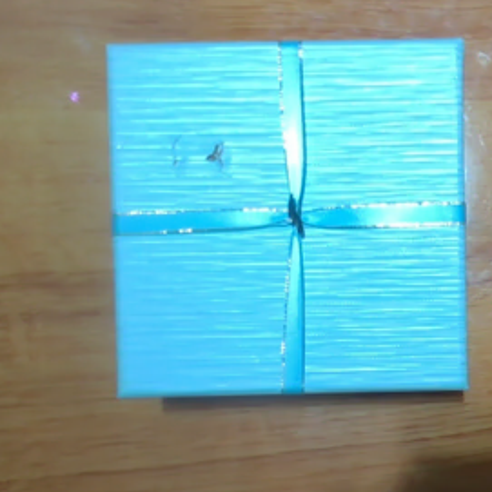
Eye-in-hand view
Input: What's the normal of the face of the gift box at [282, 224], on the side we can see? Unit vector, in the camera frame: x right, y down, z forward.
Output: [-0.18, -0.04, -0.98]
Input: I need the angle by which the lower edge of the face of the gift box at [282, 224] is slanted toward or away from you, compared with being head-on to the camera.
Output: Toward by 4 degrees.
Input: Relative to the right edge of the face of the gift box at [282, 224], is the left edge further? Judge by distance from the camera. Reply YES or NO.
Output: YES
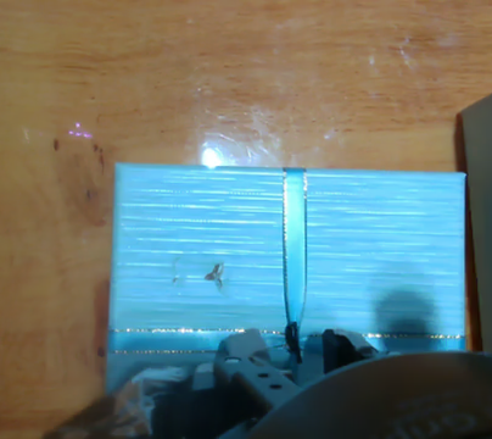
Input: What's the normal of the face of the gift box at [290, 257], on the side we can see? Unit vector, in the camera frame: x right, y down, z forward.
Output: [0.08, -0.07, -0.99]
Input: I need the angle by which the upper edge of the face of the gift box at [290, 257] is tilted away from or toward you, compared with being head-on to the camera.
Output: 0 degrees.
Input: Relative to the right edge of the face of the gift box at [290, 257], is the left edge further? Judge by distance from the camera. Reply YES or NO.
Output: NO
